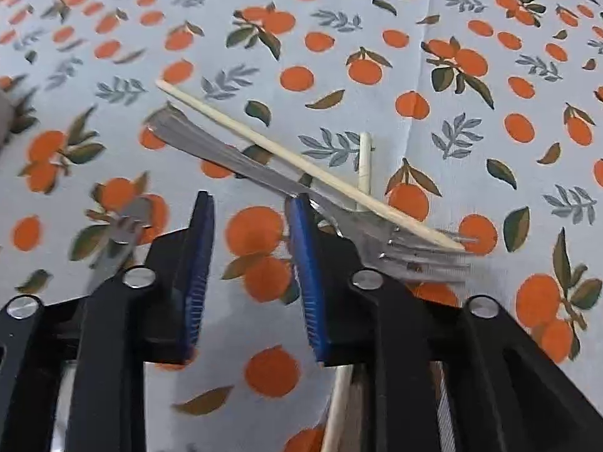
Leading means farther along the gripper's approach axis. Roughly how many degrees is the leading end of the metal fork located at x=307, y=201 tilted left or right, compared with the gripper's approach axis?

left by 55°

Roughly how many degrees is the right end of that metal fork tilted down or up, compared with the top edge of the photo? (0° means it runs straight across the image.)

down by 29°

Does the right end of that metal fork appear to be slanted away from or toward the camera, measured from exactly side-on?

toward

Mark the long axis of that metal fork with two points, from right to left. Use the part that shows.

x=463, y=282 and x=152, y=111

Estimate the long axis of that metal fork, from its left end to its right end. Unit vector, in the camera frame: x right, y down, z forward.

(0.84, 0.49, -0.24)

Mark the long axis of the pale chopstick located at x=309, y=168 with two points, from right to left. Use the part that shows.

x=462, y=252 and x=156, y=80

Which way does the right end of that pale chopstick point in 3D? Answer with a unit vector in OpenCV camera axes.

(0.81, 0.52, -0.26)

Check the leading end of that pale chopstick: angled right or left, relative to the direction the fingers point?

left

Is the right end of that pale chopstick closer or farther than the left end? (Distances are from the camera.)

closer

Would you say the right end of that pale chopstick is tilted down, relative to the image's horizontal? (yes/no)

yes

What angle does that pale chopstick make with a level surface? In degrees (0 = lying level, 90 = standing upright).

1°

